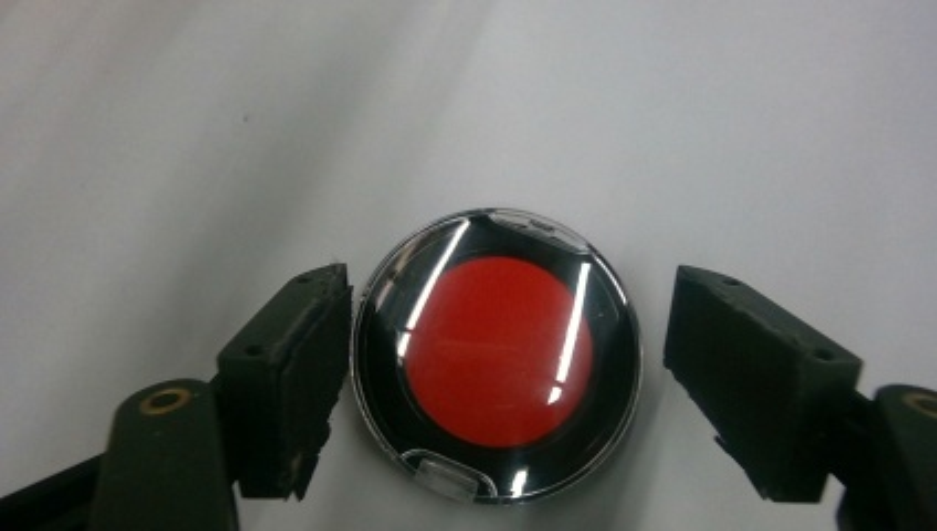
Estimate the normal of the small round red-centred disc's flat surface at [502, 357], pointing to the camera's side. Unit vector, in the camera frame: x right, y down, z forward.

[0.02, -0.25, -0.97]

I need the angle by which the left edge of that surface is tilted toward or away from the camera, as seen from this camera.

5 degrees toward the camera

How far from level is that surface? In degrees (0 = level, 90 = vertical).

1 degree

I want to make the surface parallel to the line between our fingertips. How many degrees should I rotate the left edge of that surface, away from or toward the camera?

Turn it 1 degree away from the camera

